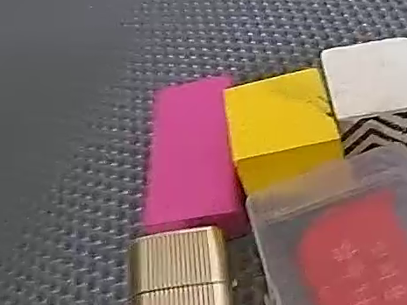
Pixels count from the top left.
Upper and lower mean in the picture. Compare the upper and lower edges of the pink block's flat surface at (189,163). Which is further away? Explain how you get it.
Normal (right, down, forward): [-0.33, -0.62, -0.71]
Result: The upper edge.
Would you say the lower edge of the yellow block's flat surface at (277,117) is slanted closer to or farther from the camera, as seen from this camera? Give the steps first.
Normal (right, down, forward): [-0.35, -0.64, -0.68]
Result: Closer to the camera.
